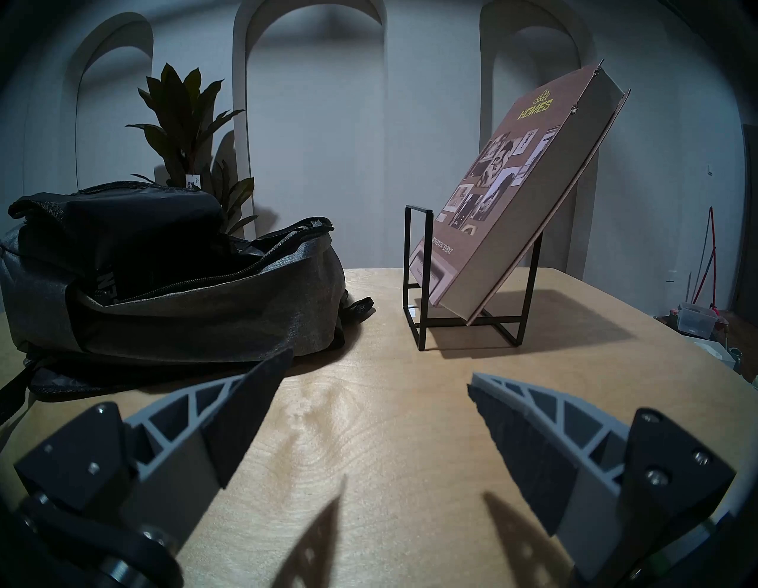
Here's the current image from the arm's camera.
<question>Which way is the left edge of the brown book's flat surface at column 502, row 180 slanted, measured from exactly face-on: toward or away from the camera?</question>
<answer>away</answer>
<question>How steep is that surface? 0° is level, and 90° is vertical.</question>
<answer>57°</answer>
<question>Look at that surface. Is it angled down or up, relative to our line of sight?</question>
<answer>up</answer>
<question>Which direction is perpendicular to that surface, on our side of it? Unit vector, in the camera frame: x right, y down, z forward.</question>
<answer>x=-0.84, y=-0.49, z=-0.24</answer>
